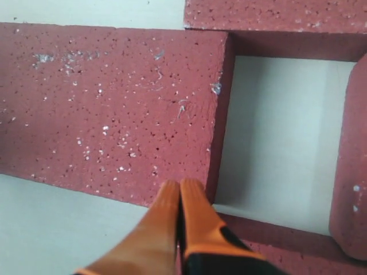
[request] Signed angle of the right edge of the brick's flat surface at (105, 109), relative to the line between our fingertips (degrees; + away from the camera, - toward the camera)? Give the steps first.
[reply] Normal (right, down, forward): (-0.29, -0.03, -0.96)
Line between the fingertips: (1.00, 0.02, 0.02)
Result: -18
